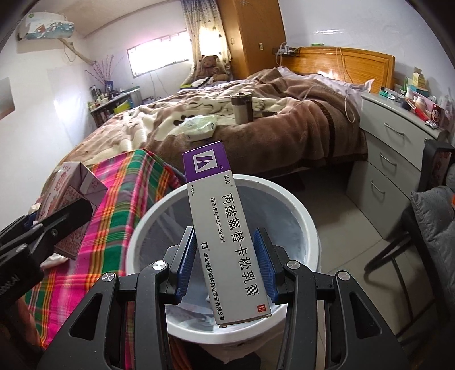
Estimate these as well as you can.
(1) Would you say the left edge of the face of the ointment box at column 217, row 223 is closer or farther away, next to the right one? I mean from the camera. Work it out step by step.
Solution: Normal (right, down, forward): (-0.16, -0.46, -0.88)
Result: farther away
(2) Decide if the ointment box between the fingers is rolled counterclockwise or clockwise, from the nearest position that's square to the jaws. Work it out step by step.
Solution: Ends: upper column 201, row 145; lower column 245, row 323
Axis, lower to upper (right, down, forward): (-0.24, -0.84, 0.49)
Fingers: (-0.03, -0.23, 0.97)
Result: counterclockwise
